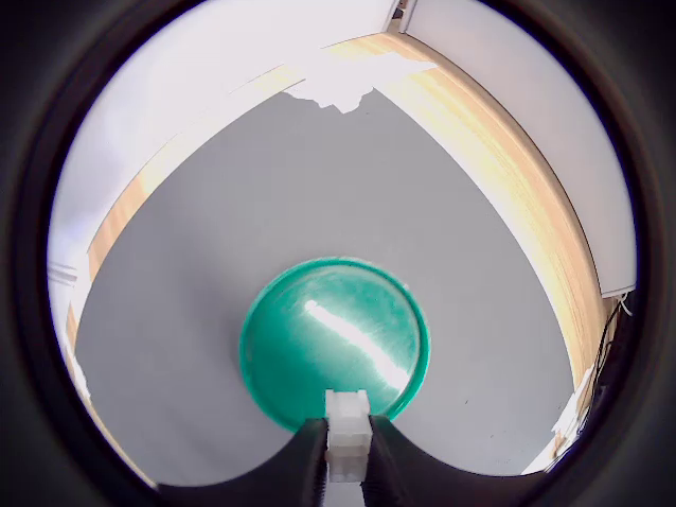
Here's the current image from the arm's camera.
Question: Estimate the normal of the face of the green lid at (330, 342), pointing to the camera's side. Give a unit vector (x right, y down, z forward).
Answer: [0.07, -0.17, -0.98]

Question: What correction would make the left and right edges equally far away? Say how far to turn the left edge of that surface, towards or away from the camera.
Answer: Turn it away from the camera by 3°

